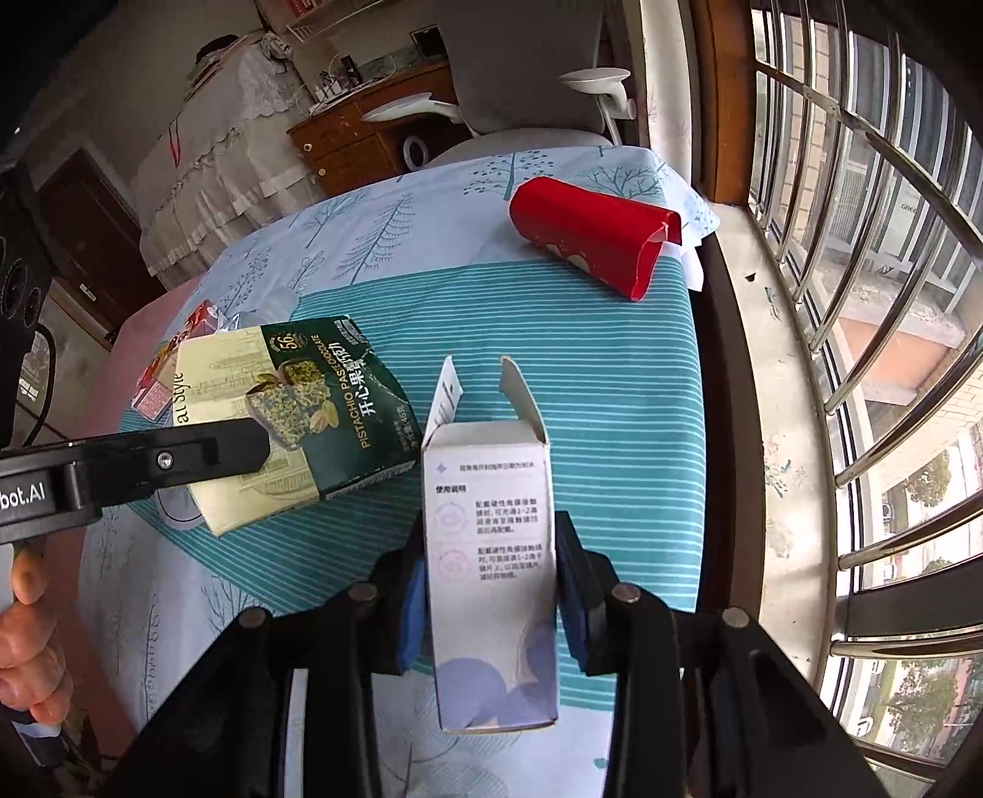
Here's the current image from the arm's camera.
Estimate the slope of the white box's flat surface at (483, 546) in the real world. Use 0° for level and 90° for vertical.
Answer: 21 degrees.
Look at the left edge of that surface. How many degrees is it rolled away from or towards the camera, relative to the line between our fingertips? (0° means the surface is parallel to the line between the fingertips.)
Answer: Towards by 1 degree.
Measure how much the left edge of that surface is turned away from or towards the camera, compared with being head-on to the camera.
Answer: 0 degrees.
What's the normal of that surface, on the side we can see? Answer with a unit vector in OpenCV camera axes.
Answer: (0.02, -0.33, -0.94)
